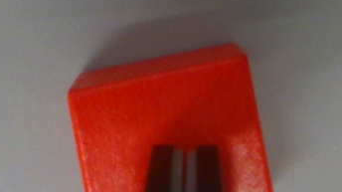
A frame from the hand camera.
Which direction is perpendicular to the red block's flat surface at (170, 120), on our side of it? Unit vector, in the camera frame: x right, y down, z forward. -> x=0.03, y=0.23, z=-0.97
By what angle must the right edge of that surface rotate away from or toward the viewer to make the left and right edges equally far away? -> turn it 1 degree toward the viewer
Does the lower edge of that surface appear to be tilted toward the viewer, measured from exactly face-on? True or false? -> false
